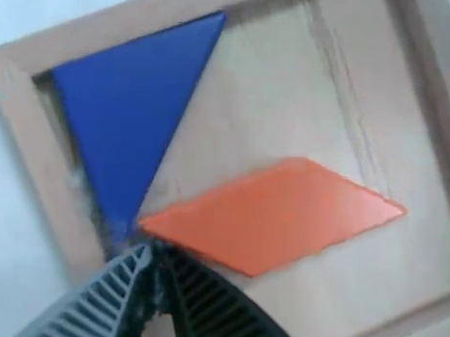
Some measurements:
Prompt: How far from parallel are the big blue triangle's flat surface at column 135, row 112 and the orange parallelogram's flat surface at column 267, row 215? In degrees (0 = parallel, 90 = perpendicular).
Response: 2 deg

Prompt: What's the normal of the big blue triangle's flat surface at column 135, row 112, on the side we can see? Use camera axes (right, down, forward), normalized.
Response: [0.19, 0.03, -0.98]

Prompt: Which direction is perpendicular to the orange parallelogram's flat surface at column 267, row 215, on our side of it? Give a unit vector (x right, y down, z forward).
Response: [0.18, 0.00, -0.98]

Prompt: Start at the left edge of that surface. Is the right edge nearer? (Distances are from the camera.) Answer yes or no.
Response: no

